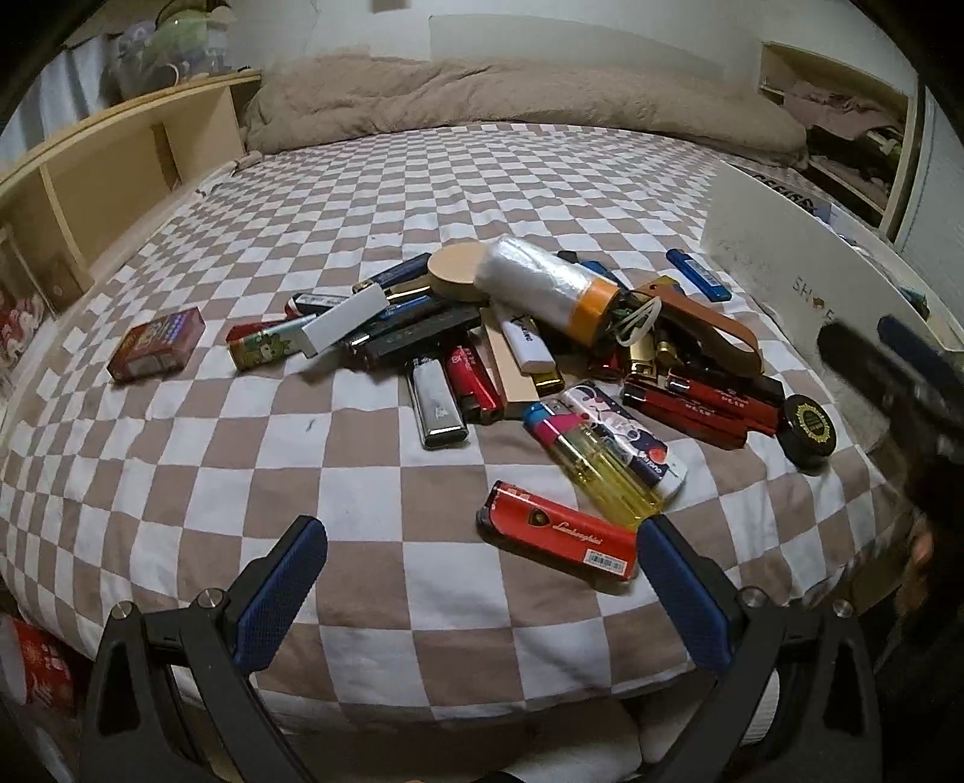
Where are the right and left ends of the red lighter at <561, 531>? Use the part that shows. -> <639, 559> and <483, 501>
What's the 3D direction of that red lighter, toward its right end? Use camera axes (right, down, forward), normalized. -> (0.91, 0.32, -0.25)
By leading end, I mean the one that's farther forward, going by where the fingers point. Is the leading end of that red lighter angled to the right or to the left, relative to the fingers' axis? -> To the left
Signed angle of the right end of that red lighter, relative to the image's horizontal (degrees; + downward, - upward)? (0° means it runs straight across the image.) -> 21
